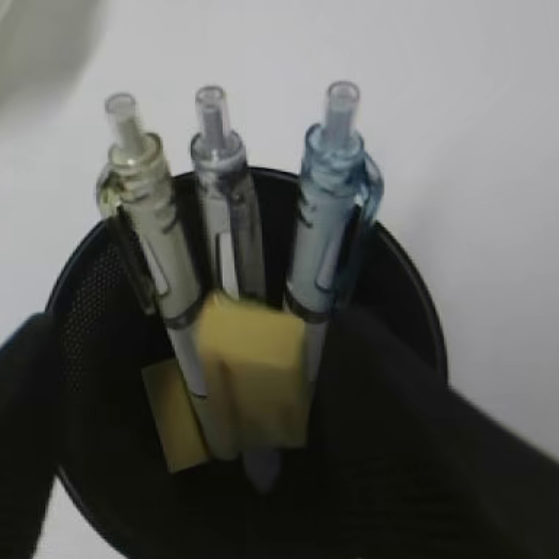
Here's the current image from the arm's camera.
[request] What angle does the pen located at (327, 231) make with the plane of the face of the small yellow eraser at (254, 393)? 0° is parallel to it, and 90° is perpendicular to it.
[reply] 1 degree.
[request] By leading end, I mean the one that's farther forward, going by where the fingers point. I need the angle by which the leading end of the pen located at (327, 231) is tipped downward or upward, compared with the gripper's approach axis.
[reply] 65 degrees down.
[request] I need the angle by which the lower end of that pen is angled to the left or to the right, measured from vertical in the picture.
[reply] 8 degrees left.
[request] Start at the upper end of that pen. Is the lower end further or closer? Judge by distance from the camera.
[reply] Further.
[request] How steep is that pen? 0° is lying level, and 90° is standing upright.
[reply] 62 degrees.
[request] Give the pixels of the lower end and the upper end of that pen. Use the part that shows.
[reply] (308, 380) and (347, 82)
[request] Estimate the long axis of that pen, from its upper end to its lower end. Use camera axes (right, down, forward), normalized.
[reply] x=-0.04, y=0.58, z=0.81
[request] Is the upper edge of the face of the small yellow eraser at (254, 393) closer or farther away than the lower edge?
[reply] Closer.
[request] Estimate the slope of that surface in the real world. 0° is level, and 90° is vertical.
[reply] 64 degrees.
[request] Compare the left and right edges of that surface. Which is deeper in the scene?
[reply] Left.
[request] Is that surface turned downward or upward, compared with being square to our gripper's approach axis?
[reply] Down.
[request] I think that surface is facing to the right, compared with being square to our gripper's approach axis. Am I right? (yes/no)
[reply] No.
